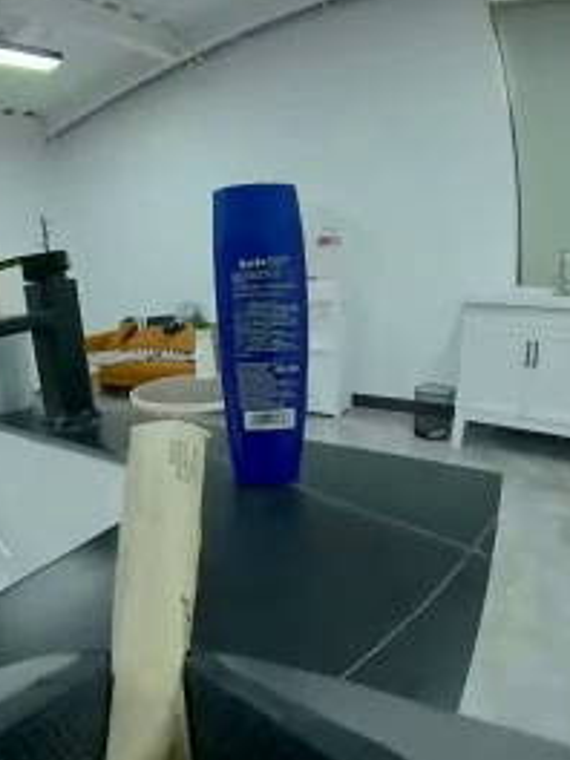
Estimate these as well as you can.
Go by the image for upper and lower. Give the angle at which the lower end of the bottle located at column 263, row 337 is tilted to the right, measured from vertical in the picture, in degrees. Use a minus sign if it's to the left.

3

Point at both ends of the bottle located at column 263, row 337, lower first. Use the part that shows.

column 268, row 485 and column 250, row 183

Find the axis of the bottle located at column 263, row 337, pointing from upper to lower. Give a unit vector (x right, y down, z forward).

[0.03, 0.99, 0.17]

